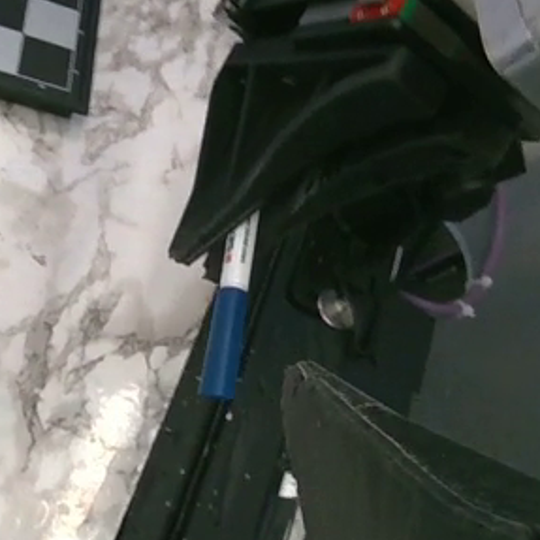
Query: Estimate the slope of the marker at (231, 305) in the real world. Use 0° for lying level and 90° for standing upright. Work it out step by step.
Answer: Ends: upper (245, 211); lower (216, 399)
Axis, lower to upper (right, down, forward): (0.11, -0.87, 0.49)
Up: (0.51, -0.41, -0.75)
Result: 3°.
